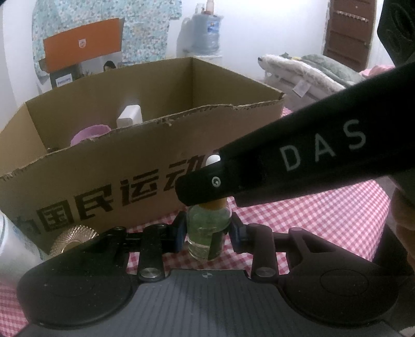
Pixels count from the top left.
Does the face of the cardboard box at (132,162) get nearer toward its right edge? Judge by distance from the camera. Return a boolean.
false
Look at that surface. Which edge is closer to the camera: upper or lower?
upper
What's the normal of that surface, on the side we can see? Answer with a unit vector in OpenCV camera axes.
x=0.48, y=0.62, z=-0.62
